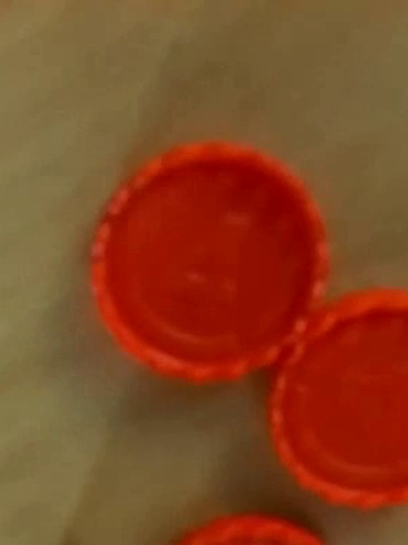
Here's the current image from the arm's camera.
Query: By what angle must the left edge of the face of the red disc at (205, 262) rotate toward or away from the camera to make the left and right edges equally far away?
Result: Turn it away from the camera by 3°.
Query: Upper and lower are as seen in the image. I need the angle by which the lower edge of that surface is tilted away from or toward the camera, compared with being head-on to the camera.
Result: Away from the camera by 11°.
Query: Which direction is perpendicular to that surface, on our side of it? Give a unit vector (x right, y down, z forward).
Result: (0.05, 0.20, -0.98)
